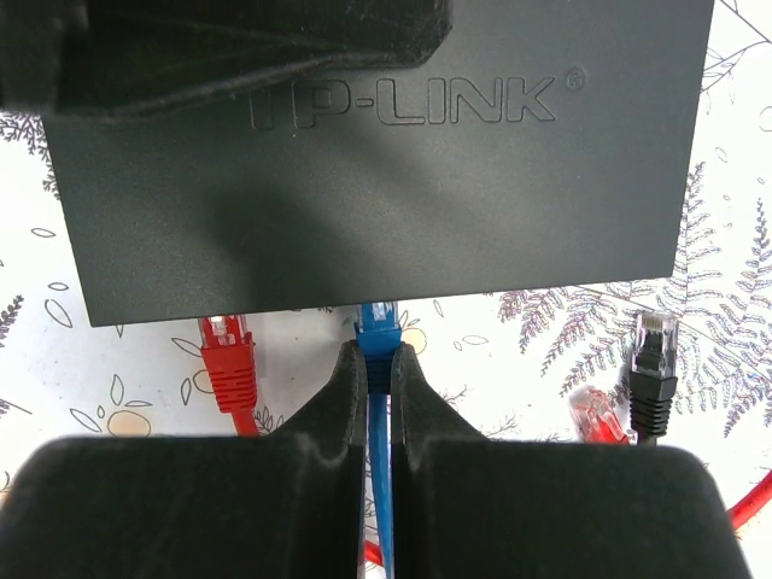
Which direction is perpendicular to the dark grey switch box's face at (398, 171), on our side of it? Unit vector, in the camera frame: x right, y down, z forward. [0.13, 0.32, -0.94]
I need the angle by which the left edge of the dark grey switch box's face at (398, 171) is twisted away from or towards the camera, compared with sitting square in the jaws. 8 degrees towards
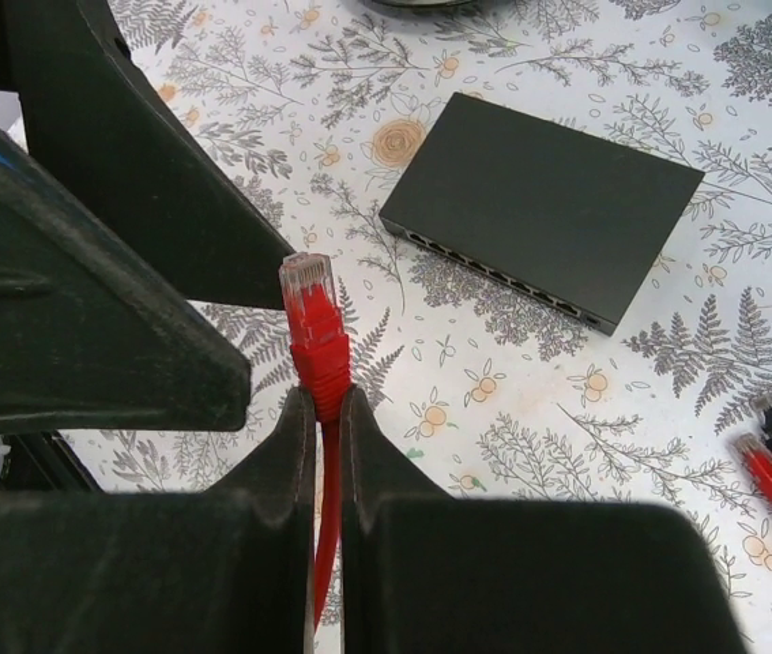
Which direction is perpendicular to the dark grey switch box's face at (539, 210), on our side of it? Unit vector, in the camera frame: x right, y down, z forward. [-0.24, -0.26, -0.94]
